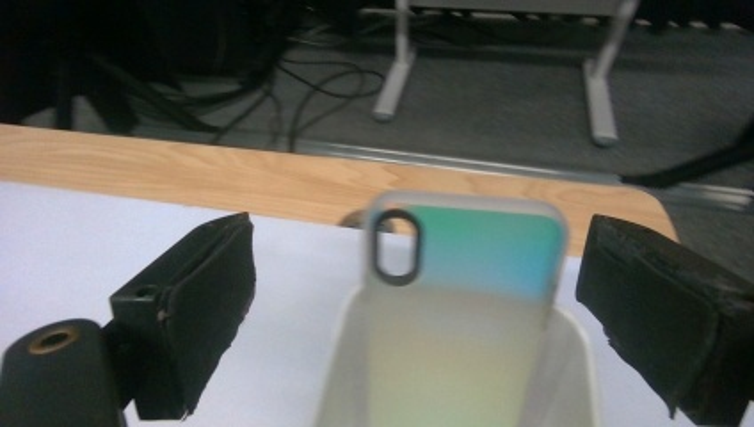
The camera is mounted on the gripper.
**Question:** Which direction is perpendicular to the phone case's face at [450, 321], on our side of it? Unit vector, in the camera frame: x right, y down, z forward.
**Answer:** (-0.15, 0.37, -0.92)

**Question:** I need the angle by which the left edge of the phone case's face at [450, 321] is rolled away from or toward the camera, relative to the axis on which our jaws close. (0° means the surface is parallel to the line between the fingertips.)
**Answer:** Away by 9°

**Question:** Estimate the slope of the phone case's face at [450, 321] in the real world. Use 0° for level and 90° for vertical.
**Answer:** 62°

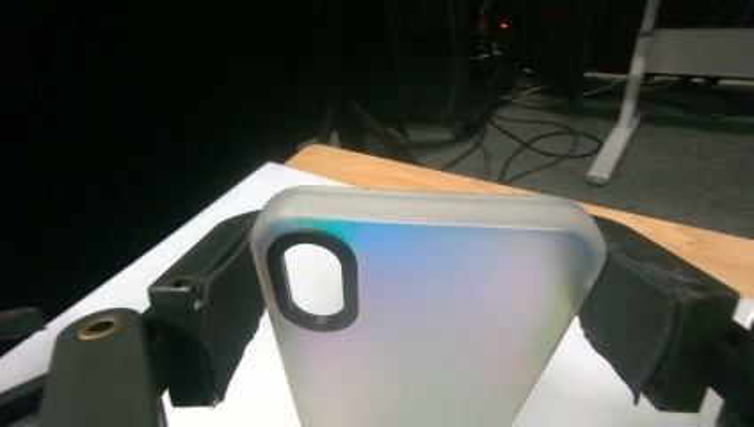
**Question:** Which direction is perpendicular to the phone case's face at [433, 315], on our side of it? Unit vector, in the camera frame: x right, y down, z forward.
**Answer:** (-0.04, 0.55, -0.83)

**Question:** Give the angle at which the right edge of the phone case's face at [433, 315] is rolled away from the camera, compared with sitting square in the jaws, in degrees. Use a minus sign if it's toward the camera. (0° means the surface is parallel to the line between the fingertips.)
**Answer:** -3

